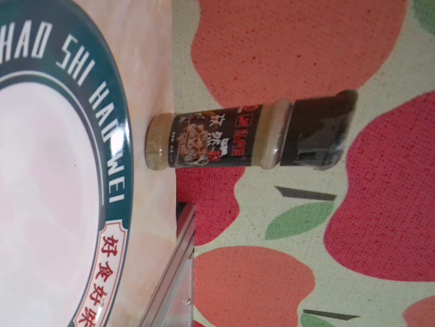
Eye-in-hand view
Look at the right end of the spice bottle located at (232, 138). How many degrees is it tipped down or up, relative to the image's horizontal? Up by 3°.
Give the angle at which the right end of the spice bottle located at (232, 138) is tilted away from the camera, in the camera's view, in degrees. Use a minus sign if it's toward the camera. -7
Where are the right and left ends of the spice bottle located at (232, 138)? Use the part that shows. (348, 131) and (145, 143)
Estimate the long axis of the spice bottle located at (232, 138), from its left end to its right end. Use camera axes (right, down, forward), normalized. (0.99, 0.09, -0.13)
